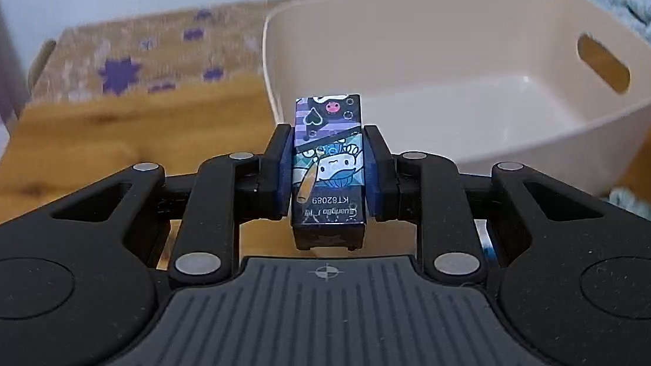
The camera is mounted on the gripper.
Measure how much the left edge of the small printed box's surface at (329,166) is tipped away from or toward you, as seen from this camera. Away by 4 degrees.
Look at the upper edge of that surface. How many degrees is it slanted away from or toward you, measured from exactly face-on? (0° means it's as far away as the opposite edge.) Away by 34 degrees.
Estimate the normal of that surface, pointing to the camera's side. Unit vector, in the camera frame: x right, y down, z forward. [-0.07, -0.53, -0.84]
